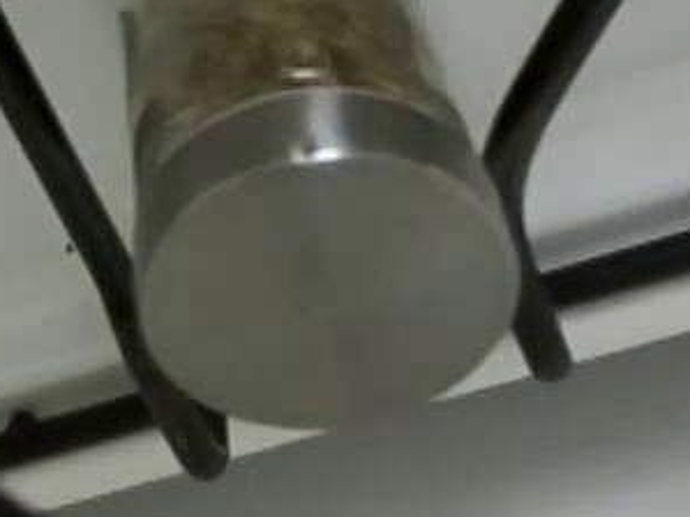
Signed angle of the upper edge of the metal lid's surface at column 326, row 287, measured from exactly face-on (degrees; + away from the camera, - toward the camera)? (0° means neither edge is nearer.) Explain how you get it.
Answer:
Normal (right, down, forward): [0.16, 0.65, -0.75]
Result: -42
